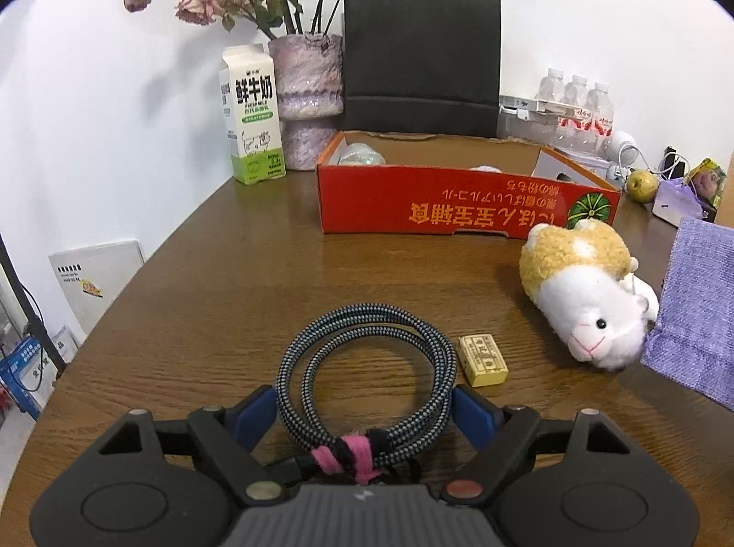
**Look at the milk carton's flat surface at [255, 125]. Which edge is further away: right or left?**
the right edge

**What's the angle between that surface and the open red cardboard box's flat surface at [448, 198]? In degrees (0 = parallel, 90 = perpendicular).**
38 degrees

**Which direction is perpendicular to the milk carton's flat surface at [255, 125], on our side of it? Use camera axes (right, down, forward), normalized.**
(0.58, 0.42, -0.70)

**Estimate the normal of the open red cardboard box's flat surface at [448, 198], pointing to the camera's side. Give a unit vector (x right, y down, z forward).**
(-0.03, 0.57, -0.82)

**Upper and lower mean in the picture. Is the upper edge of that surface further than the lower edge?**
no

